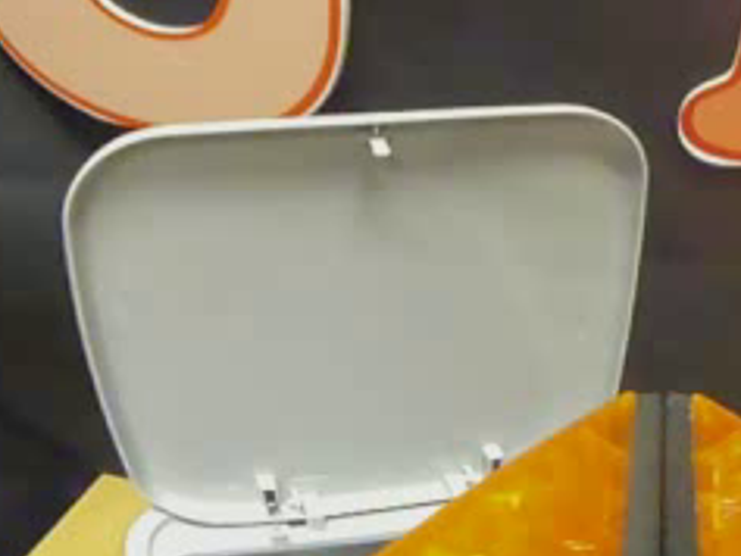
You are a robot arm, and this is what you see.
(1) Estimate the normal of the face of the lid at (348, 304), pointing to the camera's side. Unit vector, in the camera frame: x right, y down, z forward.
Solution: (0.24, 0.53, -0.82)
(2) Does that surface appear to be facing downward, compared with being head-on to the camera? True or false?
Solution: true
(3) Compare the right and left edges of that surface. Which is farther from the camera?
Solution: right
